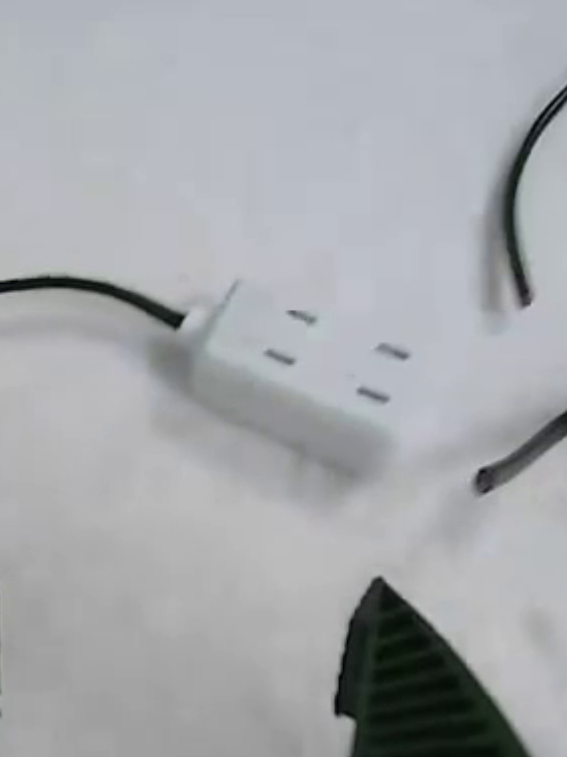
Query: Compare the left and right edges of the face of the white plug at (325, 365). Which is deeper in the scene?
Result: the right edge
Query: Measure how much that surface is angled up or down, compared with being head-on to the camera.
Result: up by 28°
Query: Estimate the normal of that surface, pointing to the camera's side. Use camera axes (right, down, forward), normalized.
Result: [0.17, -0.44, -0.88]
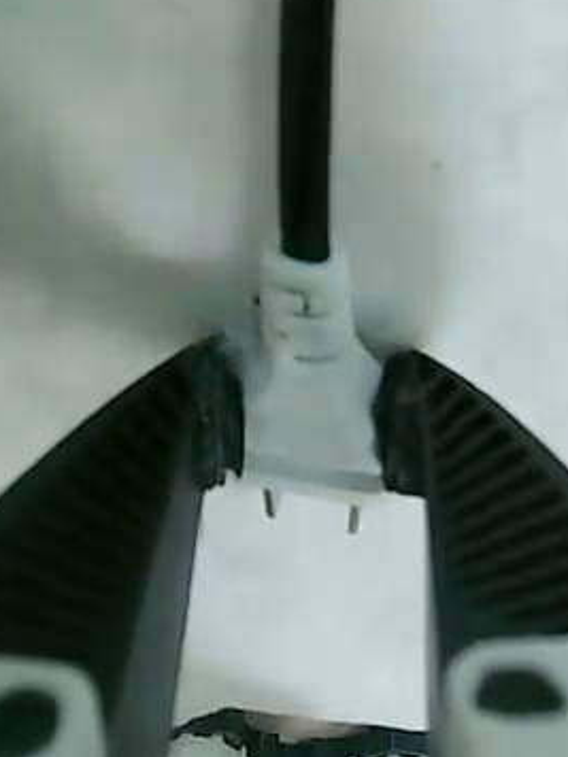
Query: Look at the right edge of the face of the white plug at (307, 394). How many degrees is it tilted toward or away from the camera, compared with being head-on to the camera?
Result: toward the camera by 5°
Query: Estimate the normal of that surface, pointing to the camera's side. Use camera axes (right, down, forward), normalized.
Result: [-0.07, 0.76, -0.64]
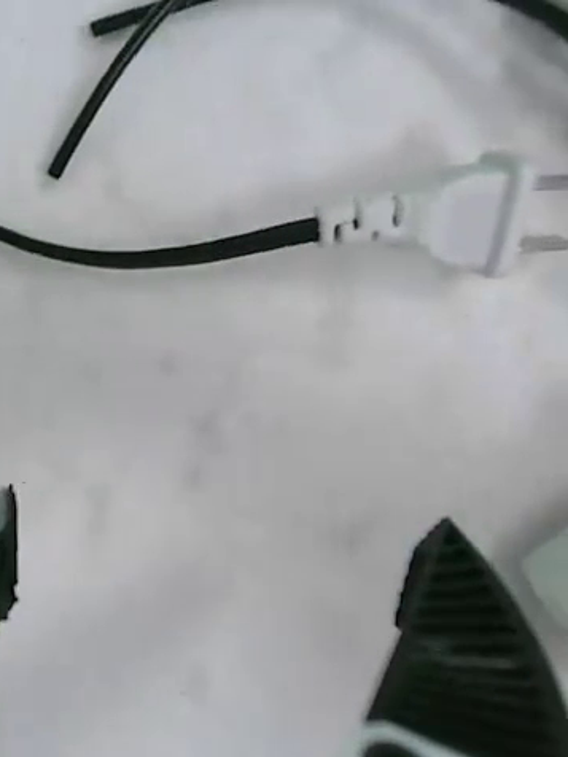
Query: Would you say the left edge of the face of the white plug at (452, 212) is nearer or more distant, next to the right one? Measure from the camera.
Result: nearer
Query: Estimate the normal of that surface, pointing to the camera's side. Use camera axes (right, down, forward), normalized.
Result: [0.27, 0.33, -0.90]
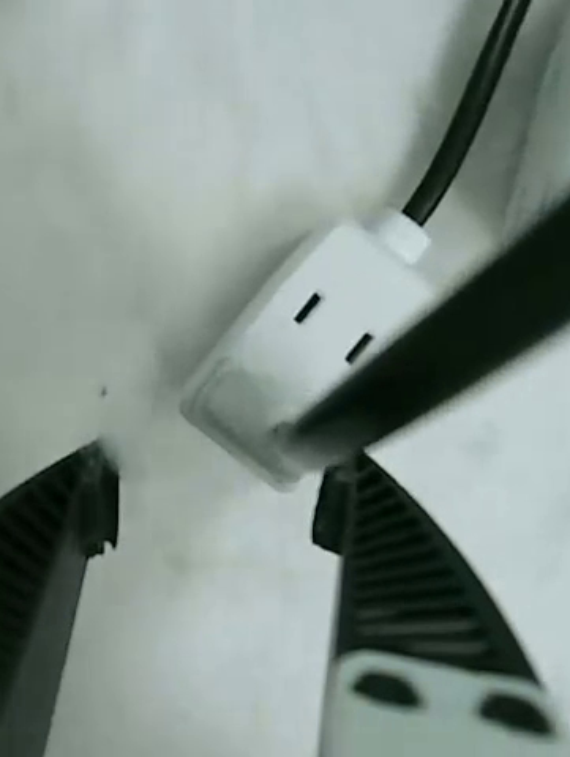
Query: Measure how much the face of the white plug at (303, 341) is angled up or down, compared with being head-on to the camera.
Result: down by 3°
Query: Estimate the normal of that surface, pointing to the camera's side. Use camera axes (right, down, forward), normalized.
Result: [0.03, 0.11, -0.99]
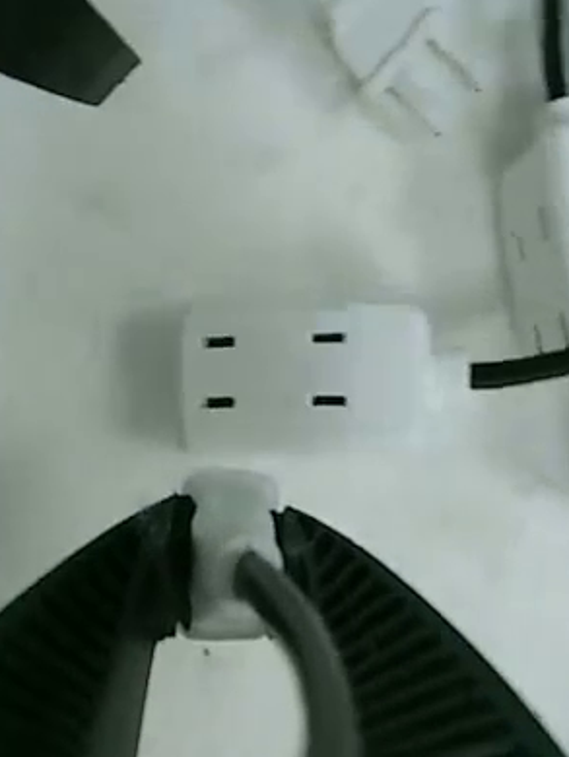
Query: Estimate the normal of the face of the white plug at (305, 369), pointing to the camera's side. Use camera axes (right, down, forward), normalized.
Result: [-0.05, -0.12, -0.99]
